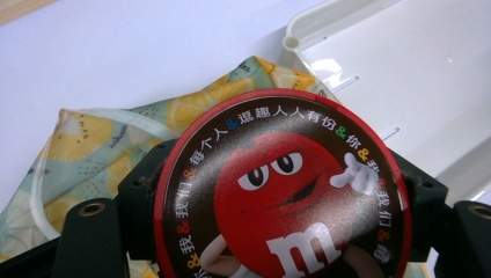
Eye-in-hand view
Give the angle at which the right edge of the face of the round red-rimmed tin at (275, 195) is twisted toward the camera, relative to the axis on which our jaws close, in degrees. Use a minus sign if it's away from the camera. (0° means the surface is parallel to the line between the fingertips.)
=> -3
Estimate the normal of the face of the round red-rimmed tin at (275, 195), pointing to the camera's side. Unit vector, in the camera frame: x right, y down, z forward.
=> [0.05, -0.17, -0.98]
